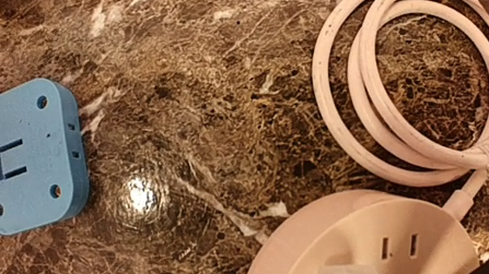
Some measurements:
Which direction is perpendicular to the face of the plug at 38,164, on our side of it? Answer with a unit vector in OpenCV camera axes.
x=-0.06, y=-0.10, z=-0.99
